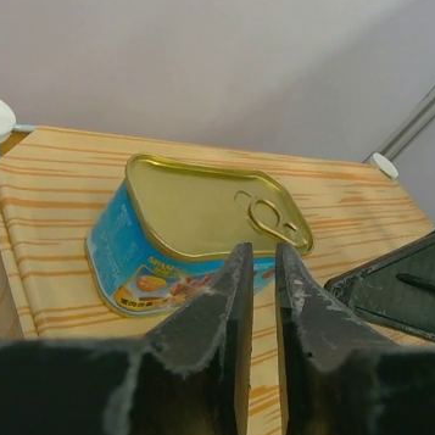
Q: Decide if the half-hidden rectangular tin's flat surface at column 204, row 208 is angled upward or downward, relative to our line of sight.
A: Up.
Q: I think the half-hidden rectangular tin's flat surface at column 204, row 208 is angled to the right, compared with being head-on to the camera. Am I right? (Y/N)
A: Y
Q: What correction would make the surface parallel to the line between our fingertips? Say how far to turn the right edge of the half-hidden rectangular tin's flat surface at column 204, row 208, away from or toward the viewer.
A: Turn it 36° toward the viewer.
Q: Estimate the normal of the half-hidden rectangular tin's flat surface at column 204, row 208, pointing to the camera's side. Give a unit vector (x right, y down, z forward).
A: (0.53, -0.62, -0.57)
